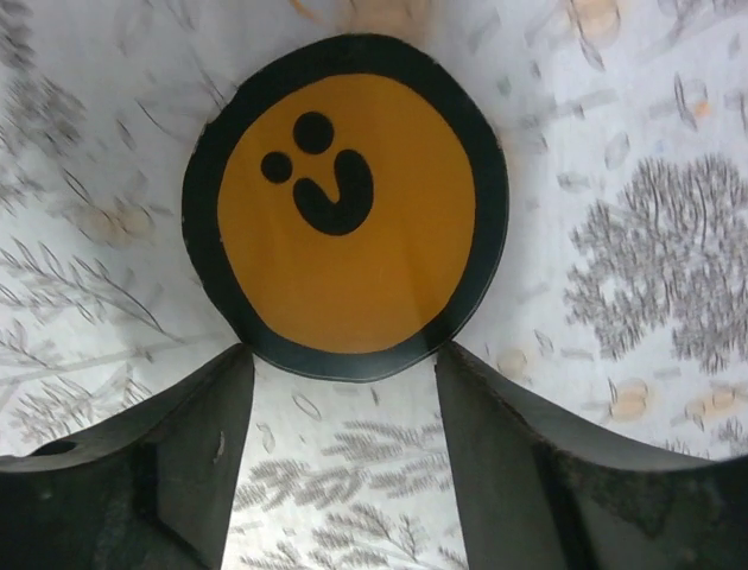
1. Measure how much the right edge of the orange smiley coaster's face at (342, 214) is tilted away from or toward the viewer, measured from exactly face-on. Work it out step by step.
Normal (right, down, forward): [0.06, 0.42, -0.91]
Result: 0 deg
